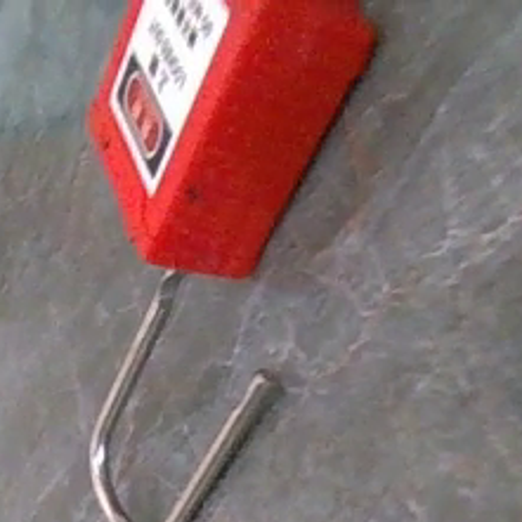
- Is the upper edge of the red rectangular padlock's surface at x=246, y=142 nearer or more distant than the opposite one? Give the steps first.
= Normal (right, down, forward): [0.30, 0.63, -0.71]
Result: nearer
